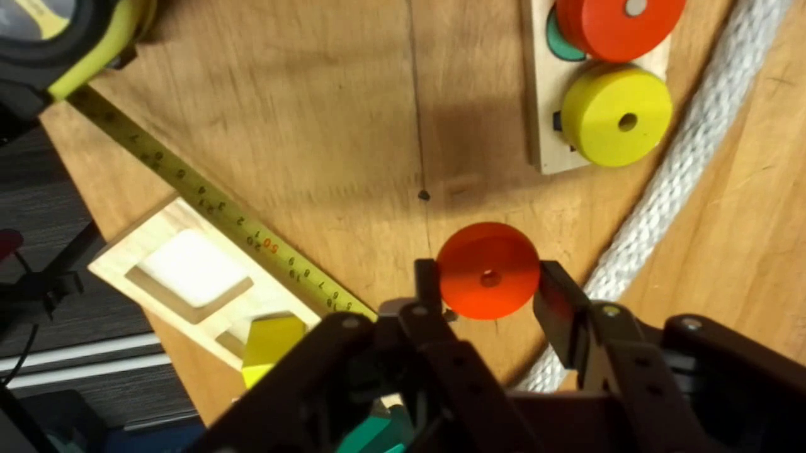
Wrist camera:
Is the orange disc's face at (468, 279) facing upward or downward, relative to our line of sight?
down
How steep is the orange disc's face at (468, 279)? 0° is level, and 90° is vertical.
11 degrees
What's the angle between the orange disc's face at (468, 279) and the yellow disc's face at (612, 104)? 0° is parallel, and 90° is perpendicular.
10 degrees
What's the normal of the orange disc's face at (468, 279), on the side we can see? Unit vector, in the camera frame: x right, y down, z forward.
x=0.04, y=0.38, z=-0.92
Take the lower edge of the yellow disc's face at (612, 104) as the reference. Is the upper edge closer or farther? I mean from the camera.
closer
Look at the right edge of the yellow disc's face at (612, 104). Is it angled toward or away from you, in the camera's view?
away
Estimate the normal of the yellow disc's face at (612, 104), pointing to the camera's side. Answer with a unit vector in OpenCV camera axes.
x=0.10, y=0.52, z=-0.85
